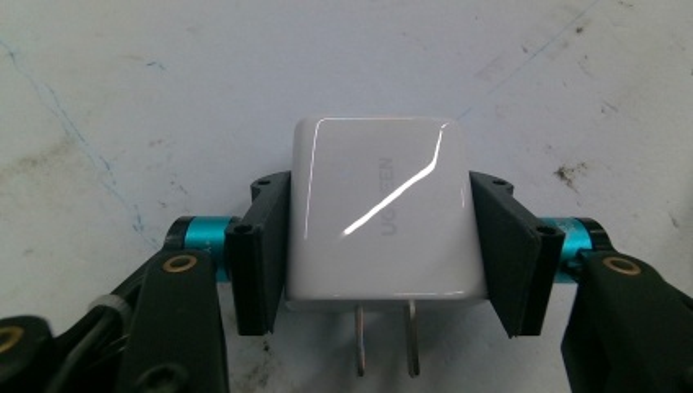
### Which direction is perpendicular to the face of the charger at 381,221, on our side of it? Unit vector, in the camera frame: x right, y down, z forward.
x=0.03, y=-0.35, z=-0.94

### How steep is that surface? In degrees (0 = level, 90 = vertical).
3 degrees

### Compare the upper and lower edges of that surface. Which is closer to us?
lower

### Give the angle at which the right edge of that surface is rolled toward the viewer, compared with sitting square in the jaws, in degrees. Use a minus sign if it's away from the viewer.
-2

